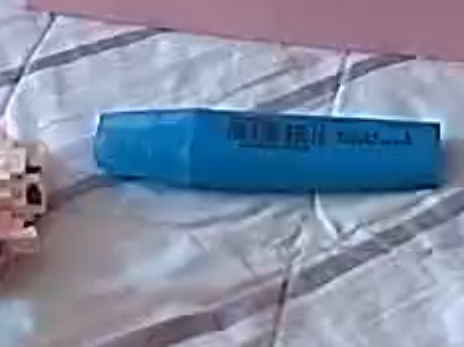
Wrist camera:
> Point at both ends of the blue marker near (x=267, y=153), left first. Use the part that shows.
(x=93, y=140) and (x=441, y=158)
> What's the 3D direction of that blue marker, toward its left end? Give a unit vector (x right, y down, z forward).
x=-0.99, y=-0.05, z=0.12
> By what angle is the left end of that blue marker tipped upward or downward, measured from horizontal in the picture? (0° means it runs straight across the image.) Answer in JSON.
{"direction": "up", "degrees": 3}
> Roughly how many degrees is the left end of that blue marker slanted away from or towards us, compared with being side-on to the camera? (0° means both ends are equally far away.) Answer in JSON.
{"direction": "away", "degrees": 5}
